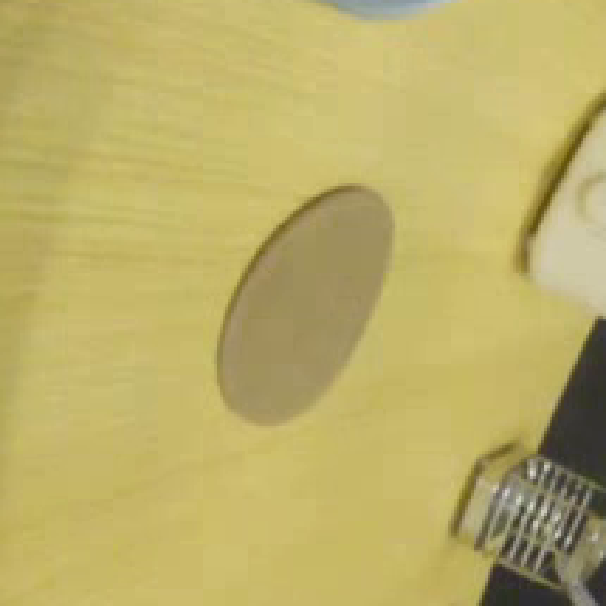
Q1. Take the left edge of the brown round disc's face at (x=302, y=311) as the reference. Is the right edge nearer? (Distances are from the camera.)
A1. no

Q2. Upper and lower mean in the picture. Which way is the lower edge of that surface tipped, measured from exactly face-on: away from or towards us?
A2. away

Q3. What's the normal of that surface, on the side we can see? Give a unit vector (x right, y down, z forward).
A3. [0.75, 0.42, -0.51]

